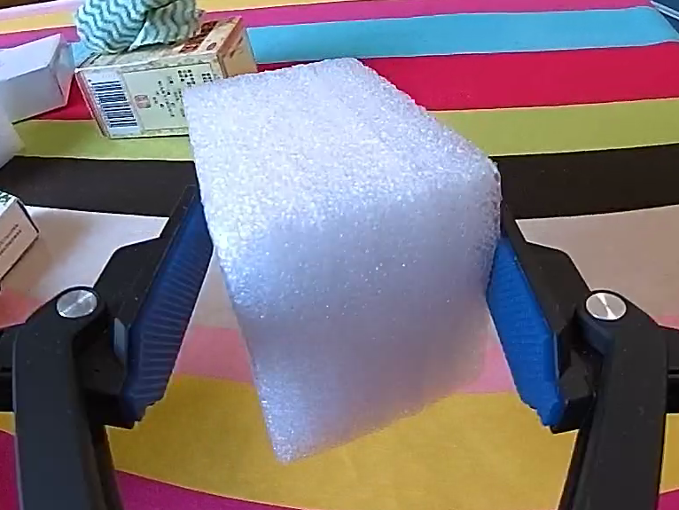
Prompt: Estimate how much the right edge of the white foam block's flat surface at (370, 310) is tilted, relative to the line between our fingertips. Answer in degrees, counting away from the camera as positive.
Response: 15

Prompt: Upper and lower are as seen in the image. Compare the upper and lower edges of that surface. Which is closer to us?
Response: upper

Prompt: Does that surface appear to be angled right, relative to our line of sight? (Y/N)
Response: Y

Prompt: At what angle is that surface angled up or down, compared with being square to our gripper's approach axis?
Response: down by 3 degrees

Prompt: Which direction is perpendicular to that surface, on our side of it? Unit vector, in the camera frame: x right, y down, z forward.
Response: [0.26, 0.59, -0.77]

